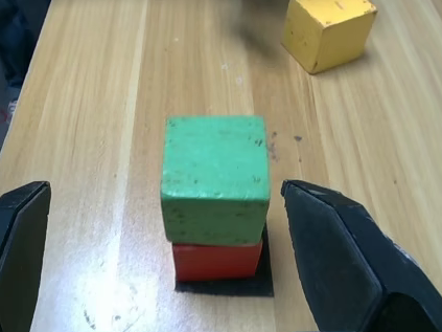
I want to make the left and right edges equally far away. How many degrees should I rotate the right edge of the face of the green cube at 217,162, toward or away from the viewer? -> Turn it 4 degrees toward the viewer.
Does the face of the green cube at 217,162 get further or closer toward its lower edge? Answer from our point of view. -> Closer.
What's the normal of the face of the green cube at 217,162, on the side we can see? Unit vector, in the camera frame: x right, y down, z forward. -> (0.07, -0.60, -0.80)
